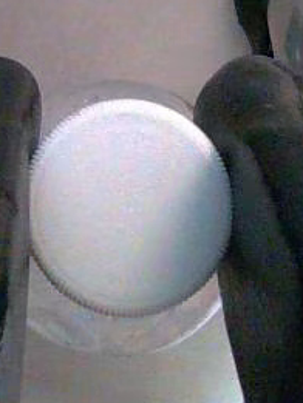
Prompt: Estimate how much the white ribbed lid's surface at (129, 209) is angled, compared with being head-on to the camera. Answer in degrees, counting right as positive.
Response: 5

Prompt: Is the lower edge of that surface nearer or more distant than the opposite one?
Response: more distant

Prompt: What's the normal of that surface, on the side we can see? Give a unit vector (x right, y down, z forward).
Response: x=0.12, y=0.15, z=-0.98

